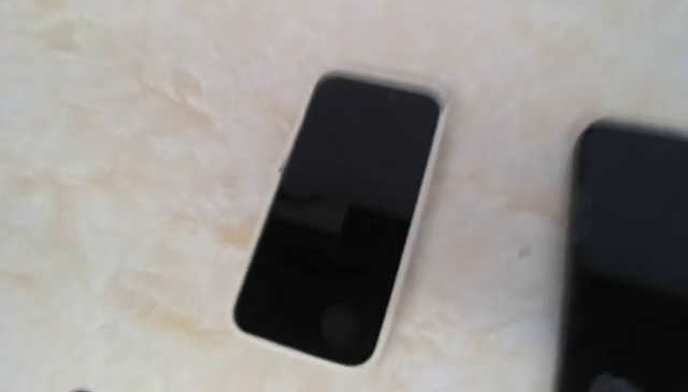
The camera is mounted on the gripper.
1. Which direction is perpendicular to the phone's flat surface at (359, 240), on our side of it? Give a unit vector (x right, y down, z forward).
(-0.13, -0.36, -0.92)
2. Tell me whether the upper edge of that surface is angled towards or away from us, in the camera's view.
away from us
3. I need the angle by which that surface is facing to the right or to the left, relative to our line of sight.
6° to the left
